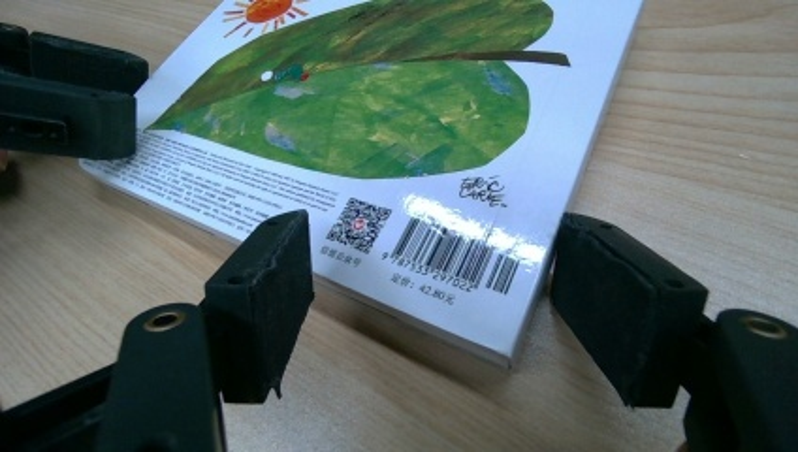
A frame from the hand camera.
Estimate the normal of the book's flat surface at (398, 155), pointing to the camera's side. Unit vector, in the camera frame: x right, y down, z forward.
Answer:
x=-0.23, y=-0.46, z=-0.86
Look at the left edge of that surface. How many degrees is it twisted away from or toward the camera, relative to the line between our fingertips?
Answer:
Away by 14 degrees.
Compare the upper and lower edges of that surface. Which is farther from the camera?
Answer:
Upper.
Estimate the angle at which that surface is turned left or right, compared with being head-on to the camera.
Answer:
Left by 17 degrees.
